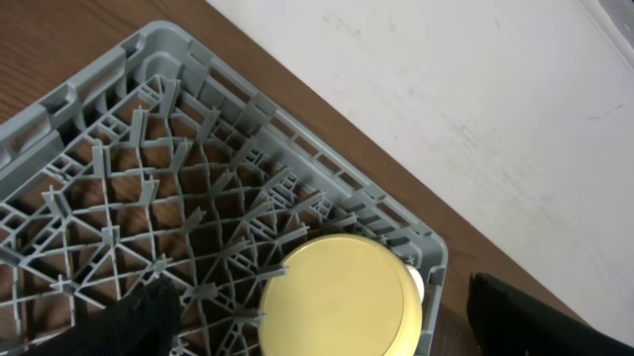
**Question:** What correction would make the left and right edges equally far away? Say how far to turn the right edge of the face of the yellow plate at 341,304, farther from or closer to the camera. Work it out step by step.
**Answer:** Normal (right, down, forward): [-0.27, -0.66, -0.70]
Result: Turn it farther from the camera by 13 degrees

